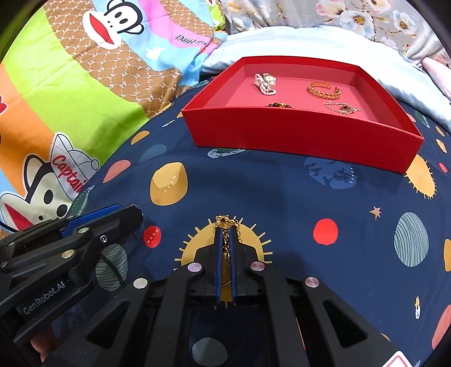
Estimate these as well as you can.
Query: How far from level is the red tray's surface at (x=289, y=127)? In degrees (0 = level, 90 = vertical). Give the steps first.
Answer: Normal (right, down, forward): [-0.32, 0.79, -0.52]
Up: [-0.22, -0.60, -0.77]
Result: 90 degrees
